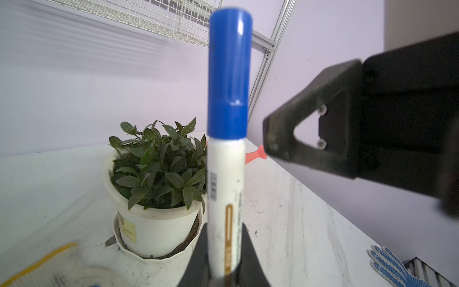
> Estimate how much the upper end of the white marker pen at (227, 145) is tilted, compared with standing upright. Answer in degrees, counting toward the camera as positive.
-14
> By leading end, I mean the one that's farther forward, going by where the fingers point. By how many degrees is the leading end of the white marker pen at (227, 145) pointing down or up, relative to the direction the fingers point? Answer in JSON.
{"direction": "up", "degrees": 75}
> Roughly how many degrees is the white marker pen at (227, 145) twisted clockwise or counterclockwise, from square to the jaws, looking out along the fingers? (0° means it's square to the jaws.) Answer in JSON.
{"direction": "clockwise", "degrees": 2}
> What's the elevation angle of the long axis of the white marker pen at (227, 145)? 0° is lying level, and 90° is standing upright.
66 degrees
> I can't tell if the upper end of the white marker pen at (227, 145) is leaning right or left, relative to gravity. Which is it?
left
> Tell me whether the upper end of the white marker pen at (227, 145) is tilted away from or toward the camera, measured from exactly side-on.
toward
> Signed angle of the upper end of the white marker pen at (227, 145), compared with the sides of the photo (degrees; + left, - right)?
-2
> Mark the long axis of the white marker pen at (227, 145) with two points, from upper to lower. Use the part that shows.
(232, 8) and (222, 286)
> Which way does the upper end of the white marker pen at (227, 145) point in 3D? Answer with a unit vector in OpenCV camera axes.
[0.04, -0.98, -0.22]
